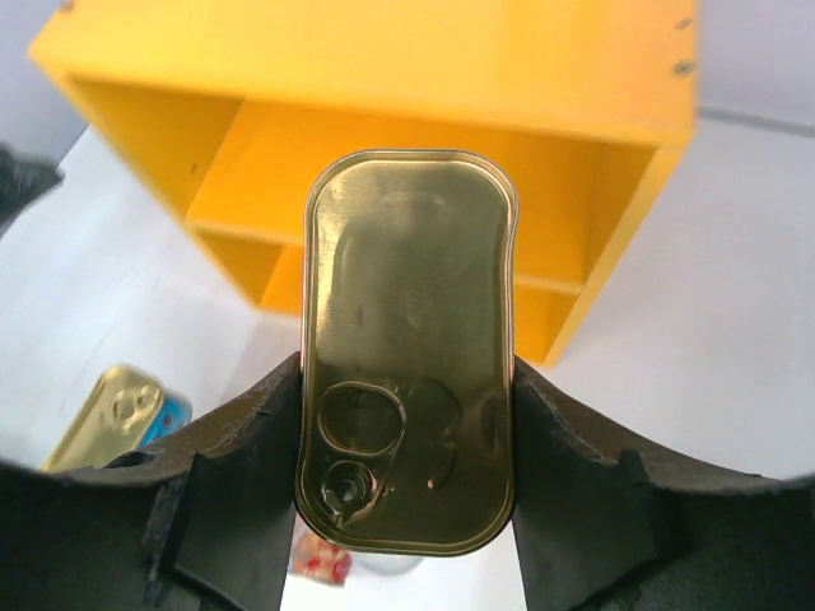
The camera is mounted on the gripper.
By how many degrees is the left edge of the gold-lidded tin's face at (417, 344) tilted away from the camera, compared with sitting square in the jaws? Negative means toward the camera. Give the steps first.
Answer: Normal (right, down, forward): [-0.09, -0.13, -0.99]
Line between the fingertips: [1.00, 0.00, 0.00]
Result: 6
